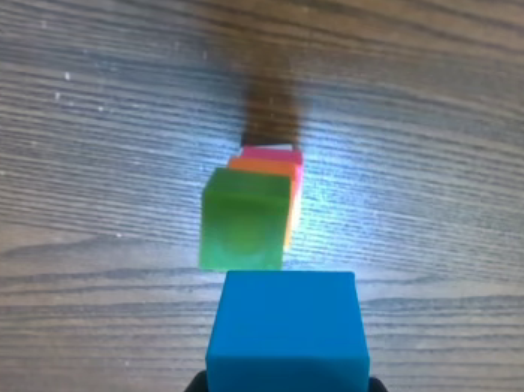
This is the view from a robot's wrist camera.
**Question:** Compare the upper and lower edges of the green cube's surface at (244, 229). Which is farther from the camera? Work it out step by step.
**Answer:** Normal (right, down, forward): [-0.14, 0.15, -0.98]
Result: the lower edge

